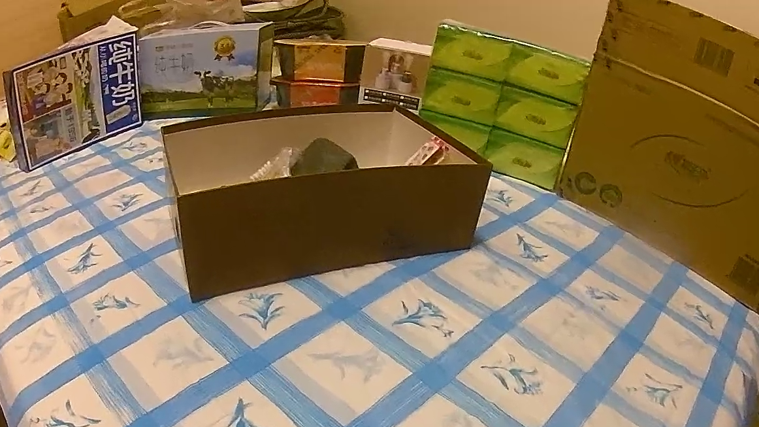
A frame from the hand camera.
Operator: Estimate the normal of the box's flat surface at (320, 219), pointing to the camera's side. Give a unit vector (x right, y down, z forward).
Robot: [0.42, 0.46, -0.78]
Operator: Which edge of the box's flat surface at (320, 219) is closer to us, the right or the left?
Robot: The left edge.
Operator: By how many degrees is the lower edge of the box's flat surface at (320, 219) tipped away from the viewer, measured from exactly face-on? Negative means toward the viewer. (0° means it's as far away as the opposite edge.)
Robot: 29
